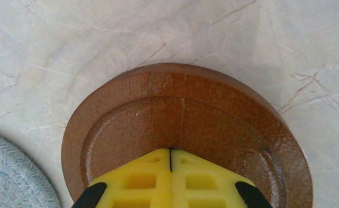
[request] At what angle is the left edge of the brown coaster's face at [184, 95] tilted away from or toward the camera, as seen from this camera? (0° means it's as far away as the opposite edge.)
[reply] 5° away
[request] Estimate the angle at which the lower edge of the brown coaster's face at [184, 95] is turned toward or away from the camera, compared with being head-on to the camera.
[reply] 26° away
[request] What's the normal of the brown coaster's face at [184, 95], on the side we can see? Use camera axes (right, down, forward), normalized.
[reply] [-0.14, 0.47, -0.87]
